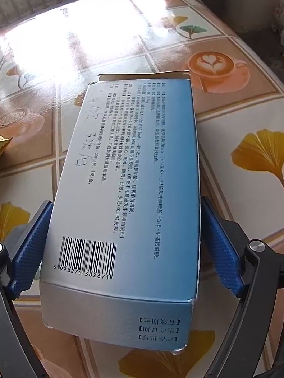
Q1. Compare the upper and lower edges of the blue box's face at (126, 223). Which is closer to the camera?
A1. Lower.

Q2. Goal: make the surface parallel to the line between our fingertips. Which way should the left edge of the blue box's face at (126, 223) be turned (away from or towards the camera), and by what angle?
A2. Turn it 9° towards the camera.

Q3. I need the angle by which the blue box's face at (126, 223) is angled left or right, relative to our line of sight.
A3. 10° left.

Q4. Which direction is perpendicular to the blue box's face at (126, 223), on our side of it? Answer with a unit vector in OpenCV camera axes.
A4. (-0.11, -0.39, -0.92)

